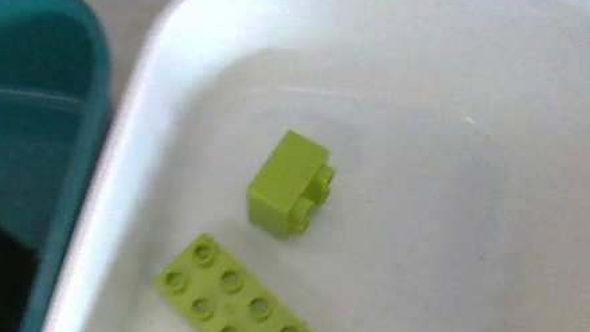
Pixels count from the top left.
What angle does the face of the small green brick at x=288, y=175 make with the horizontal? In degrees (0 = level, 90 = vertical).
0°
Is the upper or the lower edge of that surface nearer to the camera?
lower
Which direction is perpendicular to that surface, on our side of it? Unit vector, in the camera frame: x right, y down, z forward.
x=0.03, y=-0.47, z=-0.88
